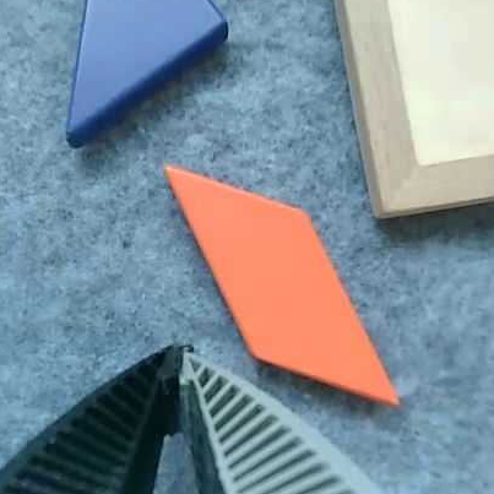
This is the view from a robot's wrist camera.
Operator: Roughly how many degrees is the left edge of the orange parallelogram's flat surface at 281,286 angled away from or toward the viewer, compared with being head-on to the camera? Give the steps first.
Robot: Normal (right, down, forward): [0.03, -0.11, -0.99]
Result: 5° toward
